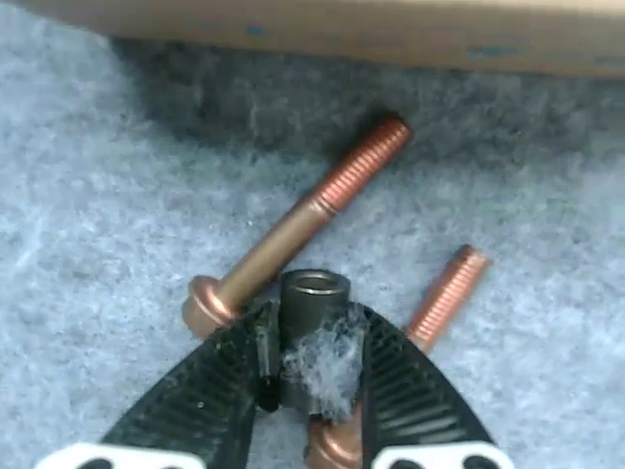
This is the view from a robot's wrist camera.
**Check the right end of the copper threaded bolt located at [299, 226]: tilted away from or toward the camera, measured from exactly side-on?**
toward

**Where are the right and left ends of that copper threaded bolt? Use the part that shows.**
[407, 125] and [189, 328]

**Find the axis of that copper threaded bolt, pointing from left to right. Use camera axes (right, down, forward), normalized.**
[0.72, -0.67, -0.16]

